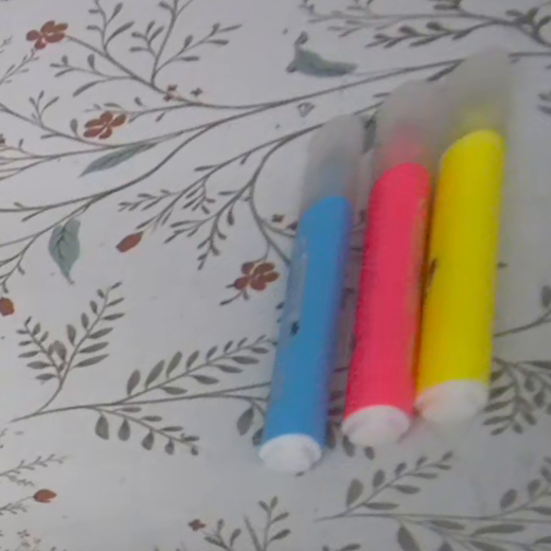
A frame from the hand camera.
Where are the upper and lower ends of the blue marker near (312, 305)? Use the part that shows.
(337, 117) and (289, 473)
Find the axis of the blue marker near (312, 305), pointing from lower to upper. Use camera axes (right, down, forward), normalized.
x=0.02, y=-0.70, z=0.71
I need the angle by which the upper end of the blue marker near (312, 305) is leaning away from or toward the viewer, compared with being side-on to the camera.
45 degrees away
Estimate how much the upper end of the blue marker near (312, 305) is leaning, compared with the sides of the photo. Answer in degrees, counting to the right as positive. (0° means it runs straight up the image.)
8
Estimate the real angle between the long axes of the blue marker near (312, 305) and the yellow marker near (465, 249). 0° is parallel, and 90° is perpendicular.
1 degree
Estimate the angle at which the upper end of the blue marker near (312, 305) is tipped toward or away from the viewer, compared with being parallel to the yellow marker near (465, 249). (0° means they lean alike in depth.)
0 degrees
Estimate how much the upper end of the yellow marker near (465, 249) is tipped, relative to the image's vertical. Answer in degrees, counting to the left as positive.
-6
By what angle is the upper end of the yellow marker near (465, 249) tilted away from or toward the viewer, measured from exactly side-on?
46 degrees away
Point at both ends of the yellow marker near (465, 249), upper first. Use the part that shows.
(484, 53) and (448, 424)
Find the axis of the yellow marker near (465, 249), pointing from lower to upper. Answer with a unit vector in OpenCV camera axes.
x=0.04, y=-0.71, z=0.71
